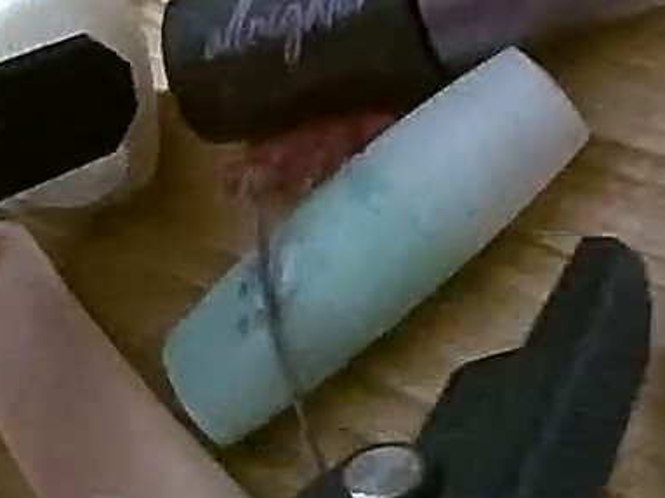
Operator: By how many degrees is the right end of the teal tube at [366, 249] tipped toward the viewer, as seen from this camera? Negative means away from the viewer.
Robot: 7
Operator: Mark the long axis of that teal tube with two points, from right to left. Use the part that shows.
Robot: [559, 89] and [179, 411]
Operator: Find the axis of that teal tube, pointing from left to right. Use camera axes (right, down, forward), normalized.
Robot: [0.77, -0.63, -0.14]
